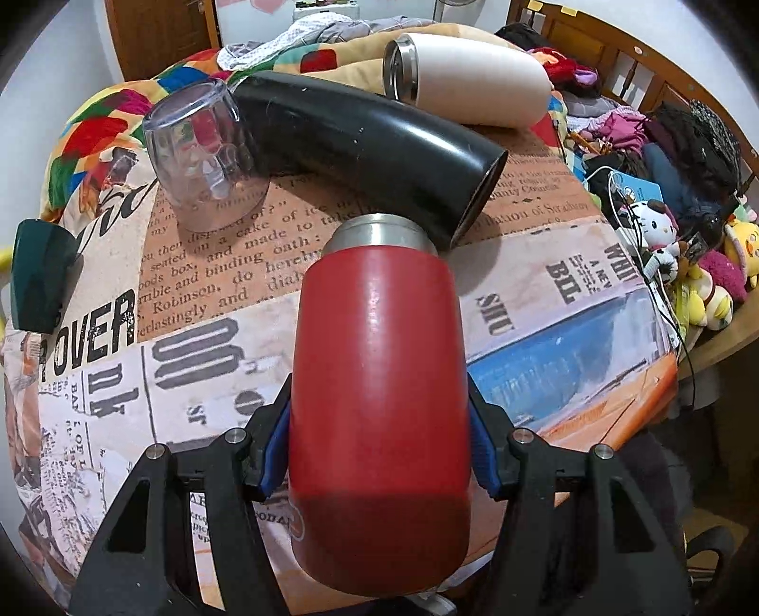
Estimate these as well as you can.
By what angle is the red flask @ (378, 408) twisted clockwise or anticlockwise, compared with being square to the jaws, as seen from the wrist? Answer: Anticlockwise by 2 degrees.
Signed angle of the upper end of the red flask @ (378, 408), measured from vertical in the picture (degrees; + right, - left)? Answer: -1
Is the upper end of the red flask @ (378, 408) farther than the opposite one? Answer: Yep.
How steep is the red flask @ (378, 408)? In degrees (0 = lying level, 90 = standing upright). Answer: 1 degree.
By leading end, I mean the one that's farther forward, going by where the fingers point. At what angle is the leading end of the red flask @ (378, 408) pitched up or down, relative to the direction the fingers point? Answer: Up by 49 degrees.
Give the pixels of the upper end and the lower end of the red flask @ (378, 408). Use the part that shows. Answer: (374, 214) and (384, 596)
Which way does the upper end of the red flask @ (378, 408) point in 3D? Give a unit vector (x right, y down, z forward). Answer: (-0.02, -0.91, 0.42)
